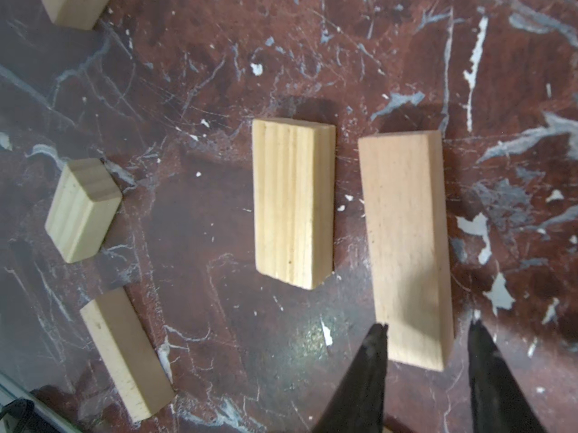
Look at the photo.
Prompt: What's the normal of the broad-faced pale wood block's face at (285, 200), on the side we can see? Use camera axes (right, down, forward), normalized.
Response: [-0.68, 0.29, -0.68]

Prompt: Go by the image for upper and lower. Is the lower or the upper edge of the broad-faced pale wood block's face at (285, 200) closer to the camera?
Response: upper

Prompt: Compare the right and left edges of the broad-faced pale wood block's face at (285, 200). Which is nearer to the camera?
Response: right

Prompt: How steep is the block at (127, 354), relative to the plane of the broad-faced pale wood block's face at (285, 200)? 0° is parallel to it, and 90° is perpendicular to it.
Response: 0 degrees

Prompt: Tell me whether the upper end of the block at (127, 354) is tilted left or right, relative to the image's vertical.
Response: left

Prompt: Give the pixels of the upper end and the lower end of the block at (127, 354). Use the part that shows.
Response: (98, 297) and (156, 412)

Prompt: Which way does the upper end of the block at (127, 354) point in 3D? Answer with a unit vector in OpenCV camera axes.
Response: [-0.47, -0.88, 0.08]

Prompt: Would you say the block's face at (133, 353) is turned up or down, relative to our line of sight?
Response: up

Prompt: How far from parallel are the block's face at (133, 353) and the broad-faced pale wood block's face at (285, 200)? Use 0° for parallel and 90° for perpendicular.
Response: 89 degrees

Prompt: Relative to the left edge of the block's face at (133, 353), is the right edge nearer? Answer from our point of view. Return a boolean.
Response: false

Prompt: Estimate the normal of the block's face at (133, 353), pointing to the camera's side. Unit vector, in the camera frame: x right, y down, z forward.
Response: [0.56, -0.36, -0.74]

